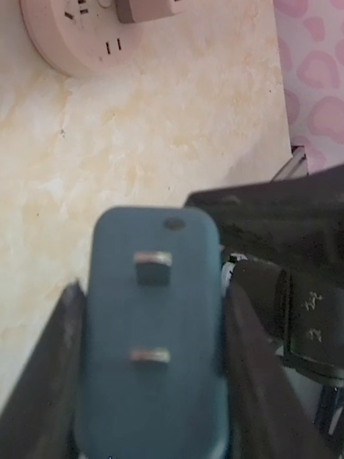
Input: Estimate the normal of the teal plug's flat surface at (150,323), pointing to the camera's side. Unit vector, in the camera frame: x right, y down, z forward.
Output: (0.02, -0.32, -0.95)
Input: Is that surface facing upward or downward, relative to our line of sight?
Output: Up
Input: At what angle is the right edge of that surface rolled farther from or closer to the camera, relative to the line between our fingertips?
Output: 1° closer
